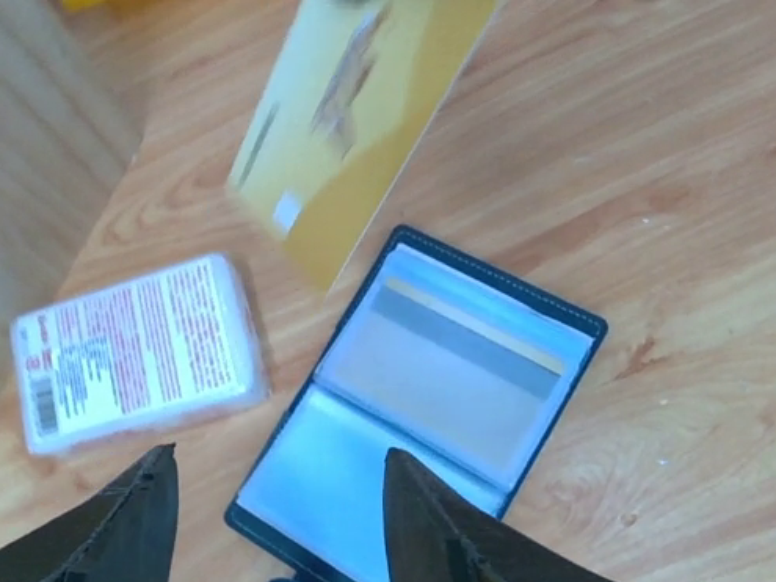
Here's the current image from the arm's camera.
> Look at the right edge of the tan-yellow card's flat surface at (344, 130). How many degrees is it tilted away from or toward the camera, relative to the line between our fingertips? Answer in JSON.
{"direction": "toward", "degrees": 46}
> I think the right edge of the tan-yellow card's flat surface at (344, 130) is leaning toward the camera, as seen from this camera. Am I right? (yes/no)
Yes.
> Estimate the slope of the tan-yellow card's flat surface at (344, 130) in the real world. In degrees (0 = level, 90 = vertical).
40°.
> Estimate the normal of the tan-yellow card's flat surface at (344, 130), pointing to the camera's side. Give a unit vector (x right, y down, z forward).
[-0.60, 0.07, -0.79]
